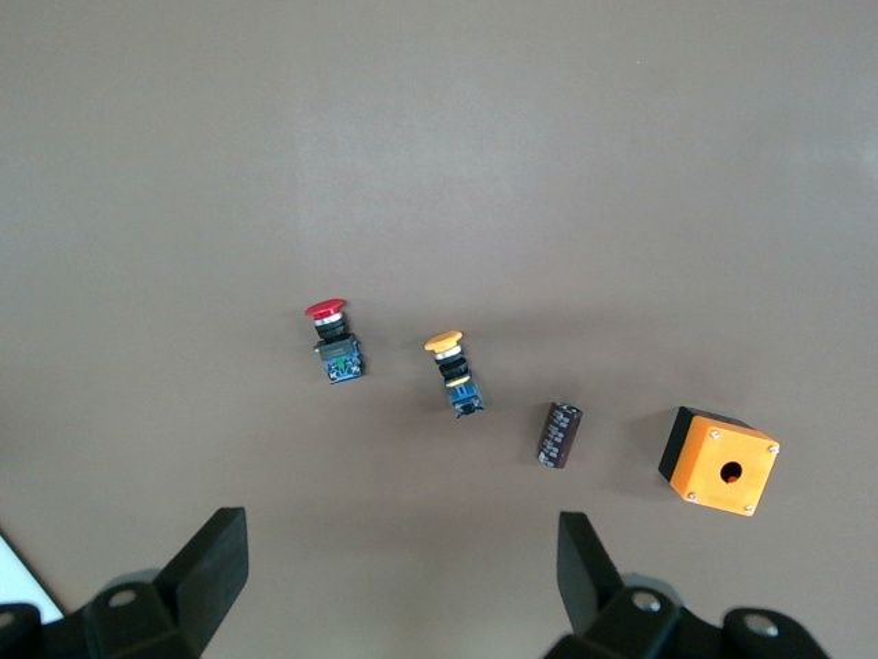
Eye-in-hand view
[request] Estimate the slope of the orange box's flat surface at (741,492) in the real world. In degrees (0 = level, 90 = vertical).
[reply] 2°
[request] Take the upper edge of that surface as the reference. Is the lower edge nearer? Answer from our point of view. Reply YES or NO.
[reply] NO
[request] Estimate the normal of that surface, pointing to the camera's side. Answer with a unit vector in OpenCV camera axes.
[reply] x=-0.01, y=0.15, z=-0.99
